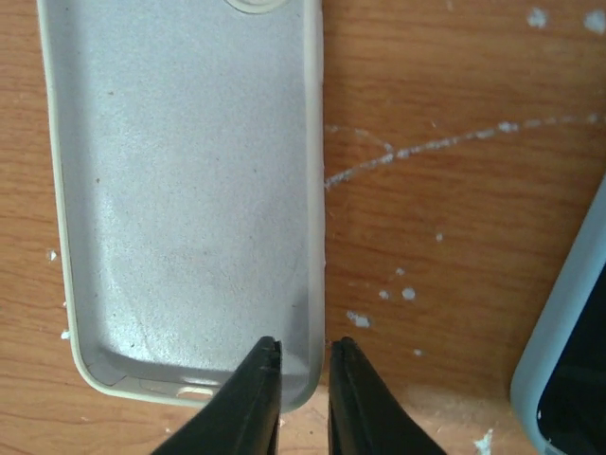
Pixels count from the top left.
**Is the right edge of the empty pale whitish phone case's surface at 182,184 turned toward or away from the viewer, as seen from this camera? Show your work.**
Normal (right, down, forward): [-0.18, 0.11, -0.98]
Result: toward

